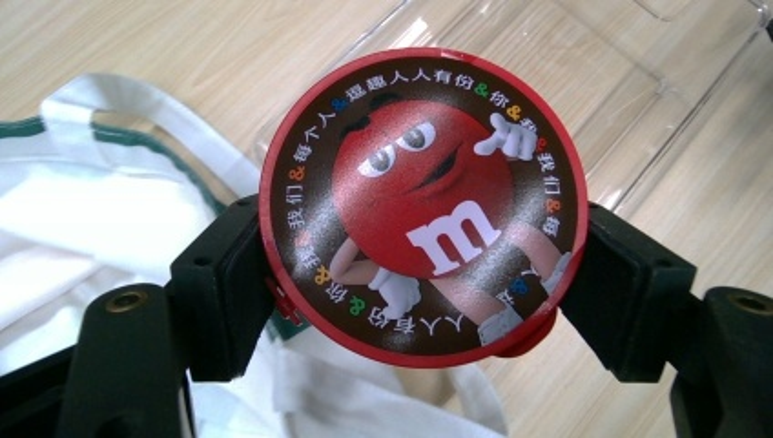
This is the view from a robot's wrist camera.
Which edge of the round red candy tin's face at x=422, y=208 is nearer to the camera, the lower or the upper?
the lower edge
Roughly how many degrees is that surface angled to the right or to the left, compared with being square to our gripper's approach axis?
to the right by 1°
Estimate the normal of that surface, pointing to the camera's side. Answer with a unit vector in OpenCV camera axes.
(0.01, -0.11, -0.99)
